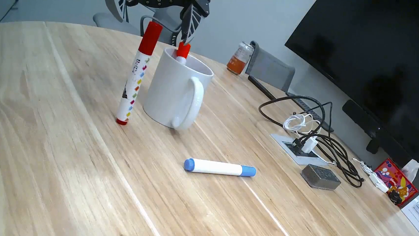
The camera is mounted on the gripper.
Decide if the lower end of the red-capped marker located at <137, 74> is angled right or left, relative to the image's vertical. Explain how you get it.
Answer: Ends: lower <121, 124>; upper <157, 22>
Result: left
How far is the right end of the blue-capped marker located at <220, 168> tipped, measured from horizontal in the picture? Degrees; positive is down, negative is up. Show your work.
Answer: Ends: right <256, 172>; left <184, 164>
Result: 7
